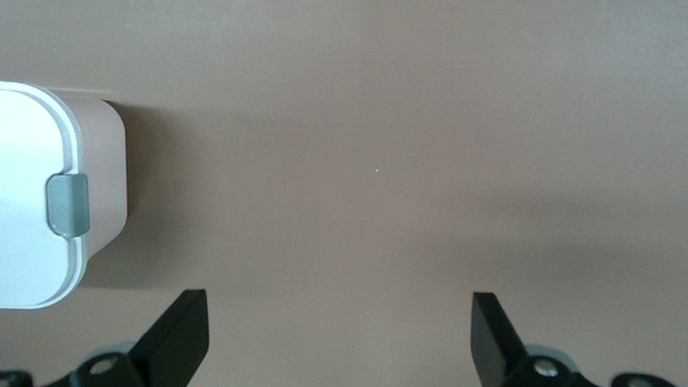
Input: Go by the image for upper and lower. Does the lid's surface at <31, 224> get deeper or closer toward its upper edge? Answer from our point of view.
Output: closer
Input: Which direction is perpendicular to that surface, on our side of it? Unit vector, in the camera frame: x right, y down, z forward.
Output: [-0.04, 0.27, -0.96]
